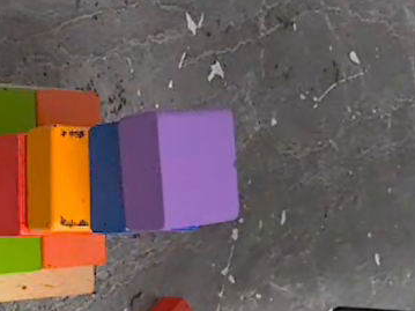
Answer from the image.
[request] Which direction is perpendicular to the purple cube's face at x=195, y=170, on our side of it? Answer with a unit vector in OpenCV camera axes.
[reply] x=0.71, y=-0.07, z=-0.70
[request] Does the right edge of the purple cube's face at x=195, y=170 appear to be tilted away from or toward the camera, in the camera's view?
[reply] Away.
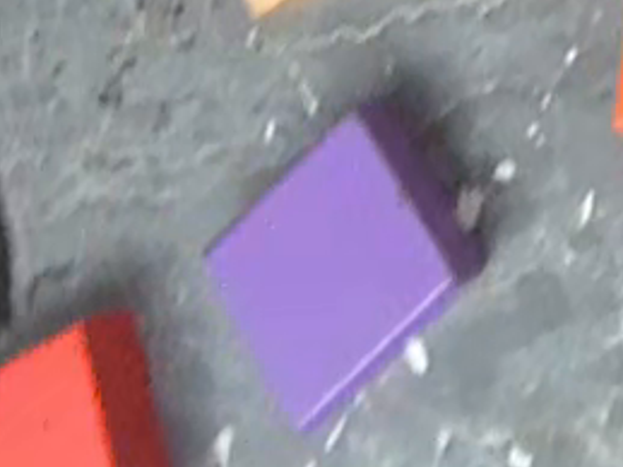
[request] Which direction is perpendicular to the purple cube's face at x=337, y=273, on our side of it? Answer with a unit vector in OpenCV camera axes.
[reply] x=-0.37, y=0.08, z=-0.92
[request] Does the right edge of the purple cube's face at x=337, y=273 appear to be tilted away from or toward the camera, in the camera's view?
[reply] Toward.
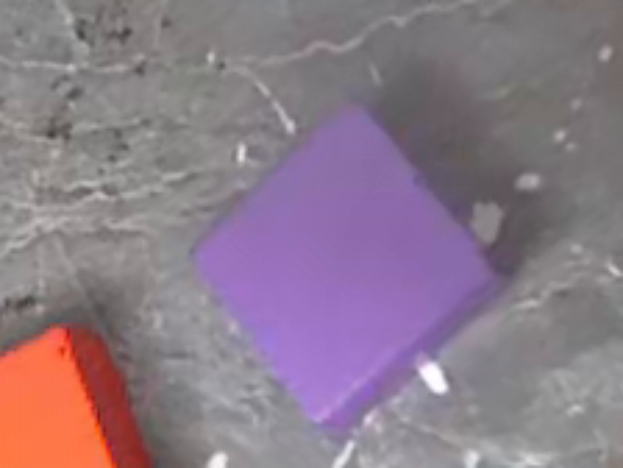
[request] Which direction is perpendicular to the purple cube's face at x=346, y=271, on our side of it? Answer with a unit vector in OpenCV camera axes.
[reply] x=-0.26, y=-0.12, z=-0.96
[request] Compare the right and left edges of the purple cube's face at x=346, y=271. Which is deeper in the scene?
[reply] Left.
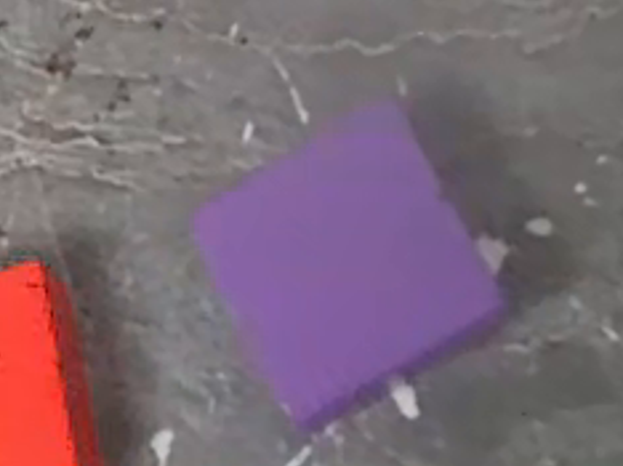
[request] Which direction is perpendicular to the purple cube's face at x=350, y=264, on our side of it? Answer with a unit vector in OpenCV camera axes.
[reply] x=-0.13, y=-0.21, z=-0.97
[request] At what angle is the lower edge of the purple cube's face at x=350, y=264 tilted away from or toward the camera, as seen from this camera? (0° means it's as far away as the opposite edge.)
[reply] 11° toward.
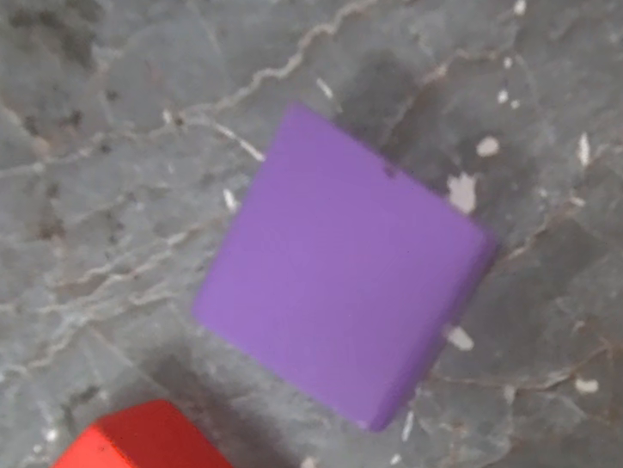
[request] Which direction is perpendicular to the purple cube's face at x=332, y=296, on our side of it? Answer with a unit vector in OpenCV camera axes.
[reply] x=-0.42, y=-0.02, z=-0.91
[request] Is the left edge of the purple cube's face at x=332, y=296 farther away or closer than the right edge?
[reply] Farther away.
